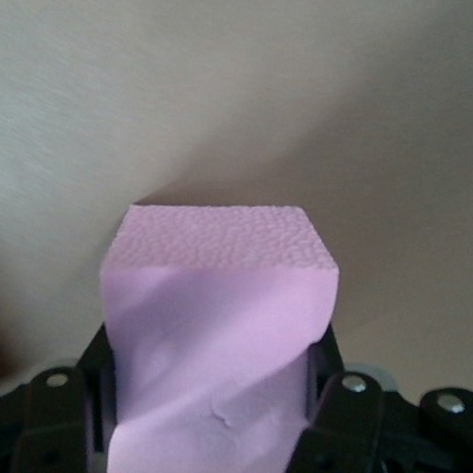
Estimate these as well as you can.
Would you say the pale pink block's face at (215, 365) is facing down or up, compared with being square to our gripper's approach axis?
Down

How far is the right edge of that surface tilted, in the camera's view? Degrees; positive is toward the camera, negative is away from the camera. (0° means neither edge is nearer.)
-5

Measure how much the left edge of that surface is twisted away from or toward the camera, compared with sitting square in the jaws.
7 deg toward

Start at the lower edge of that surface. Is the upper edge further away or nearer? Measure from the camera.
Nearer

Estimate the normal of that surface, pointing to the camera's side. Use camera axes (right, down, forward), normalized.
(0.10, 0.39, -0.91)

